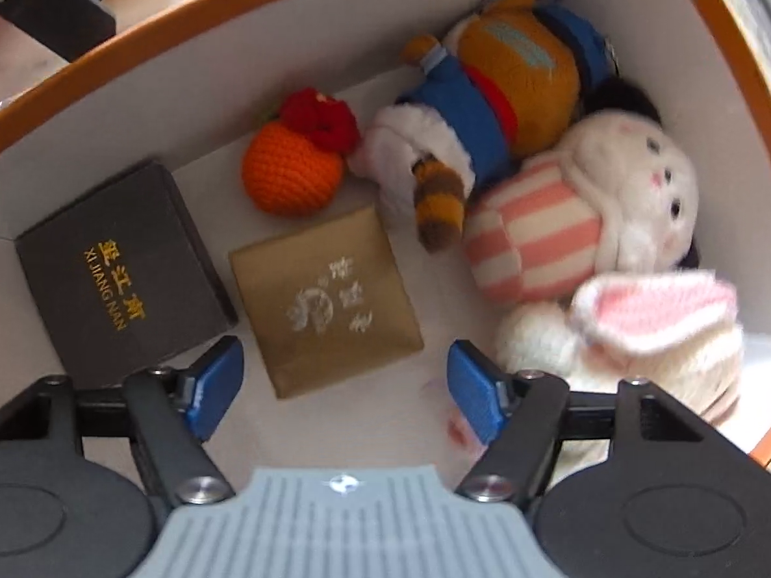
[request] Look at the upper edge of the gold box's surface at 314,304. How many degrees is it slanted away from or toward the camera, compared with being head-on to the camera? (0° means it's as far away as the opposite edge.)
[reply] Toward the camera by 7°.
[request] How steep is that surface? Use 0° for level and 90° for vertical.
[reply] 6°.
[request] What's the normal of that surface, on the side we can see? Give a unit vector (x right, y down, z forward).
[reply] (0.13, 0.10, -0.99)
